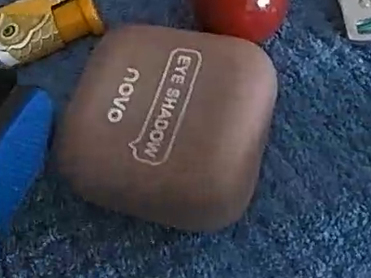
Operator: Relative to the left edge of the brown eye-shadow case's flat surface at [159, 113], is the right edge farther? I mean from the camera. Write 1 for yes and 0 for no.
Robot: 0
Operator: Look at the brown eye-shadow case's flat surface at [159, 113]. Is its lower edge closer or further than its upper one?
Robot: closer
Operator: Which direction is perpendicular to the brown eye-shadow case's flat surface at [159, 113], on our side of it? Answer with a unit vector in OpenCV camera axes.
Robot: [-0.22, -0.38, -0.90]
